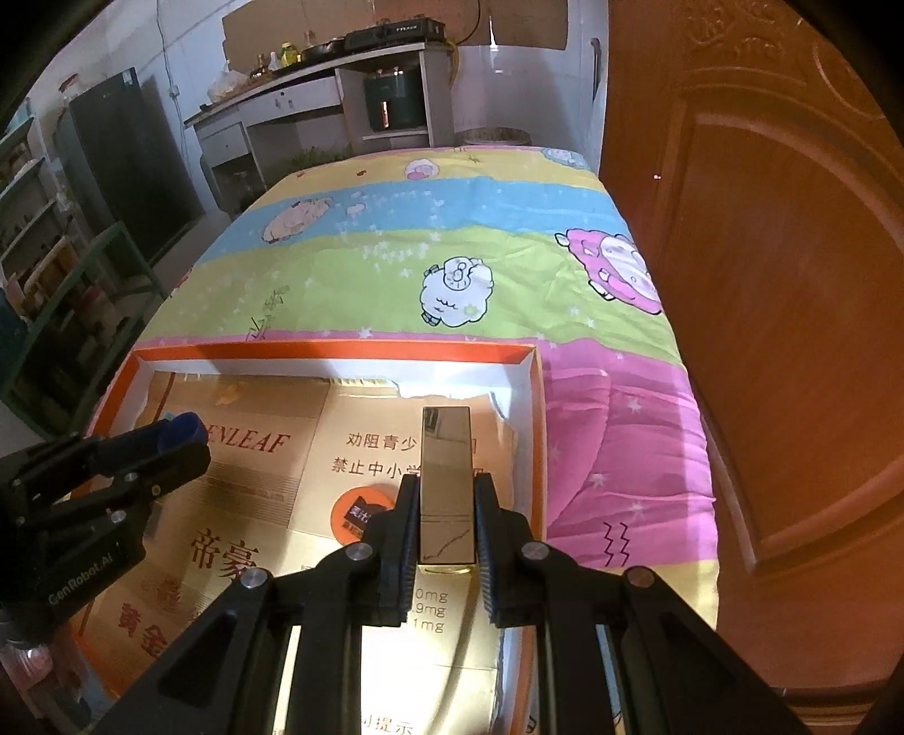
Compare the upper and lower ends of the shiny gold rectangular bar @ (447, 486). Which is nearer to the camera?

Lower

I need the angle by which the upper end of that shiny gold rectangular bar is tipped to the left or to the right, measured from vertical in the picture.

2° left

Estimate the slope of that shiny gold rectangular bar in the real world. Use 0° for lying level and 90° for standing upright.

3°

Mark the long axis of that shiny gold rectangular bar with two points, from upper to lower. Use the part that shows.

(444, 406) and (449, 566)

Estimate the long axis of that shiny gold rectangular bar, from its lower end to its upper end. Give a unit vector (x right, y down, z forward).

x=-0.03, y=-0.75, z=0.66

